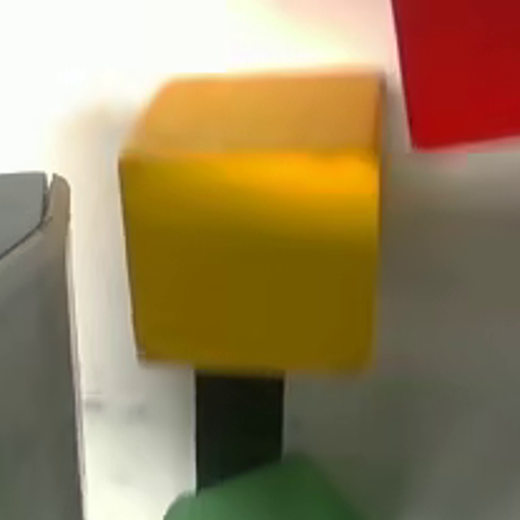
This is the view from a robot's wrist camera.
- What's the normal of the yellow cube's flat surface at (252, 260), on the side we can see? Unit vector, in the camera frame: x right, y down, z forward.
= (-0.12, 0.49, -0.87)
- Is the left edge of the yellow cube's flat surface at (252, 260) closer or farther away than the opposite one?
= farther away
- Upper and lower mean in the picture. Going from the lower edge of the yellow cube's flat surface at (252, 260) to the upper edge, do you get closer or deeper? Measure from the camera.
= closer
